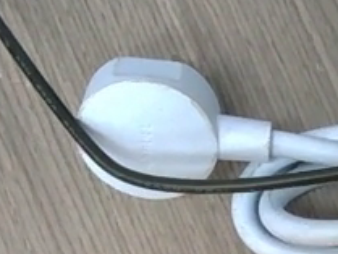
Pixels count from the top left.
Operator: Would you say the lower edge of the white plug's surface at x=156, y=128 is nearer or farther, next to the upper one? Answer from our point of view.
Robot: farther
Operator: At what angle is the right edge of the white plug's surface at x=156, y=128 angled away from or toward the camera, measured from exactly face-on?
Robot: 6 degrees toward the camera
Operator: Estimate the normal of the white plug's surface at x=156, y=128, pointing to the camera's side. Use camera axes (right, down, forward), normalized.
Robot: x=-0.07, y=0.43, z=-0.90
